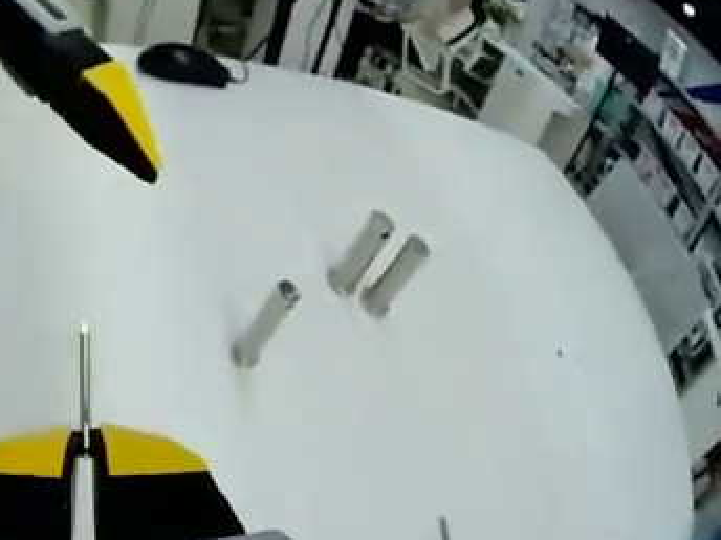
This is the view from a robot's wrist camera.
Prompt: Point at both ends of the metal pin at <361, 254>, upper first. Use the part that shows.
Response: <387, 216> and <335, 291>

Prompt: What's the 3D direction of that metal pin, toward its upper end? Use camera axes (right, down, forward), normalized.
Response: (0.51, -0.65, -0.57)

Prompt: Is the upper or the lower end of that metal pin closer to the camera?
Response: upper

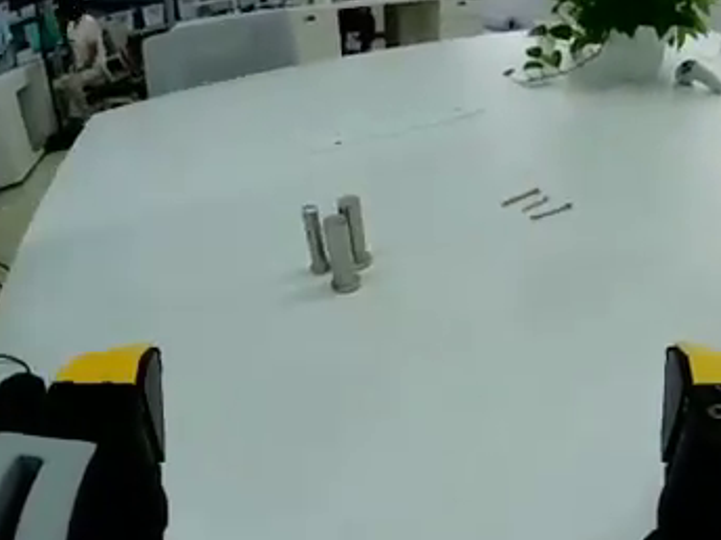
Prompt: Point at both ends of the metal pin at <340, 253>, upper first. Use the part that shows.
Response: <333, 214> and <347, 292>

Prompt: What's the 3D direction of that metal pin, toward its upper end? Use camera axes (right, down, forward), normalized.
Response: (-0.12, -0.79, -0.61)

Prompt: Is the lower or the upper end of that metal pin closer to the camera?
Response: upper

